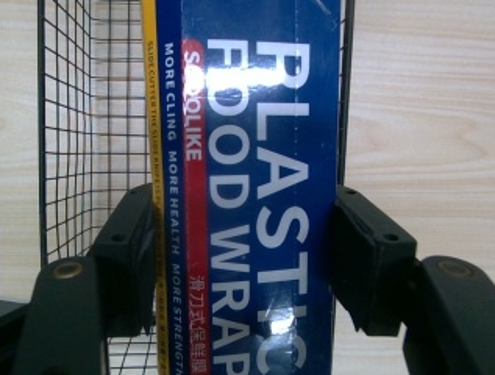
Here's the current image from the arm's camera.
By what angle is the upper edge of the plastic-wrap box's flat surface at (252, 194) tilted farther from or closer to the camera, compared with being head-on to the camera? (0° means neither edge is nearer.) closer by 7 degrees
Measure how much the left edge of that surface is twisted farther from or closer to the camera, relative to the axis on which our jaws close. closer by 8 degrees
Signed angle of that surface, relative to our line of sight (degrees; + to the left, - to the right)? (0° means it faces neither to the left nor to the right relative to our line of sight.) -15
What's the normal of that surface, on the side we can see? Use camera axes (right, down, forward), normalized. x=0.25, y=0.10, z=-0.96
